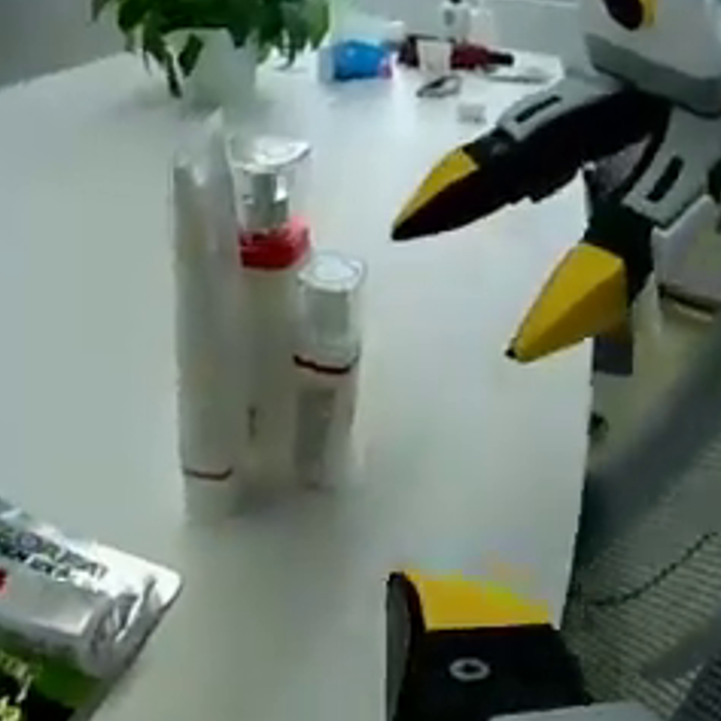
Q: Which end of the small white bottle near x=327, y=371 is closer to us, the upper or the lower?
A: The upper end.
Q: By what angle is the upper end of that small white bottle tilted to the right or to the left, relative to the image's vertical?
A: 3 deg to the right.
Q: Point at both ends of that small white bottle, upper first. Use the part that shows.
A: x=331, y=253 and x=318, y=487
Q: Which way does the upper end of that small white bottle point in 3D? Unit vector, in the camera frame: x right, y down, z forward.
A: (0.06, -0.81, -0.58)
